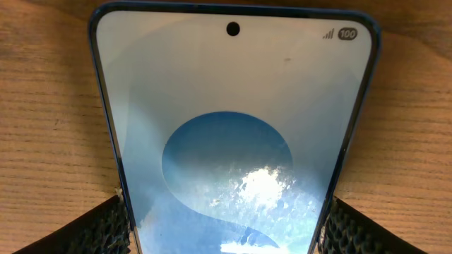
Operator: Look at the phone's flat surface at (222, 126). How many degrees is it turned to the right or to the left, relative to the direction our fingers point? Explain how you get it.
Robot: Normal (right, down, forward): [-0.03, 0.42, -0.91]
Fingers: [0.01, -0.44, 0.90]
Result: left by 1°
